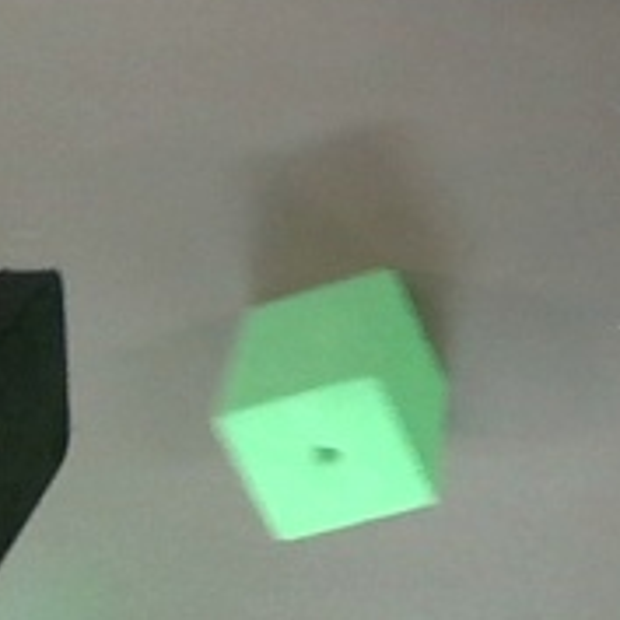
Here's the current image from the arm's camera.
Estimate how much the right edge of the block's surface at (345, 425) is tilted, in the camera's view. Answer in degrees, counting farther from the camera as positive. -11
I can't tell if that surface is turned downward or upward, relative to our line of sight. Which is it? down
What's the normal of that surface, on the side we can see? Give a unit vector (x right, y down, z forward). (-0.16, 0.61, -0.78)
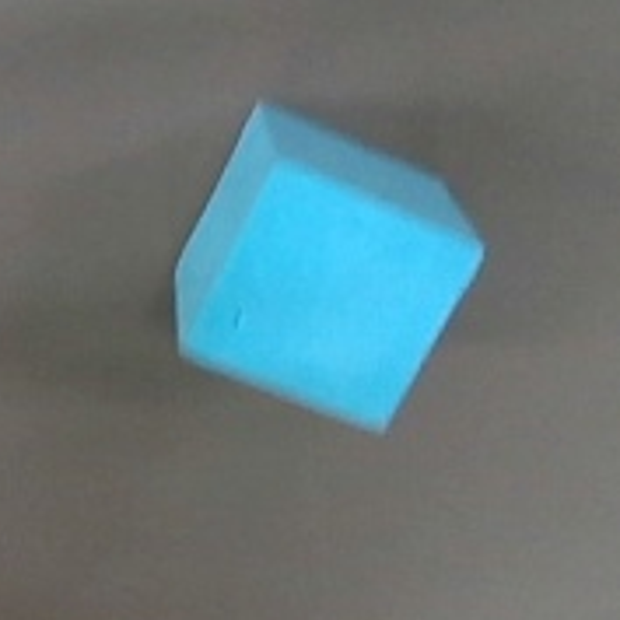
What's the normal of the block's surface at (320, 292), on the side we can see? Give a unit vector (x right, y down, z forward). (0.10, 0.36, -0.93)
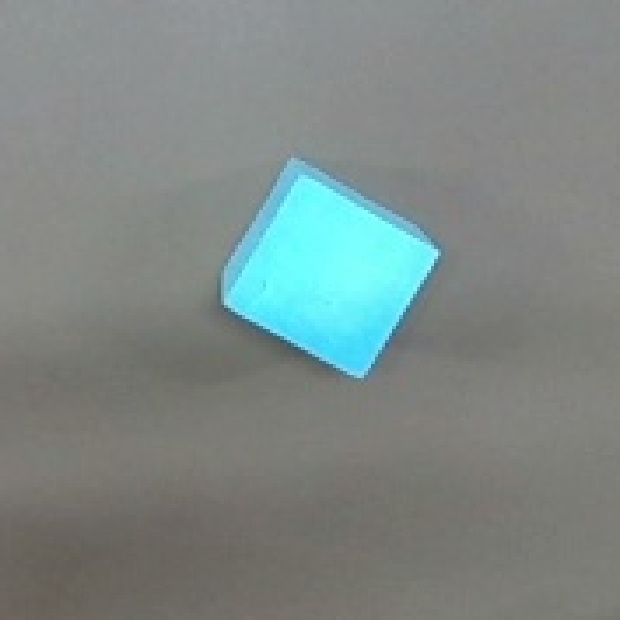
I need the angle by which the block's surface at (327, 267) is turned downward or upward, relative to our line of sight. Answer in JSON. {"direction": "down", "degrees": 10}
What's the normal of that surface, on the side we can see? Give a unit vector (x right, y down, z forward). (0.05, 0.20, -0.98)
